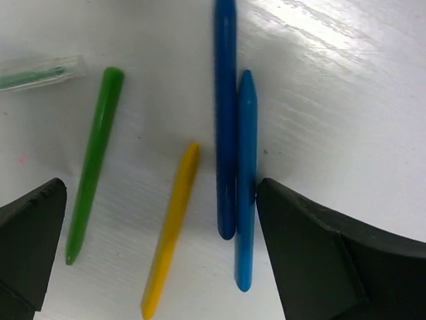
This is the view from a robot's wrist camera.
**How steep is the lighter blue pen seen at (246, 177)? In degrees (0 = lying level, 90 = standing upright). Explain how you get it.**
Ends: upper (249, 70); lower (243, 291)
Axis, lower to upper (right, down, forward): (-0.02, -0.87, -0.49)
Up: (0.02, 0.49, -0.87)
Result: 0°

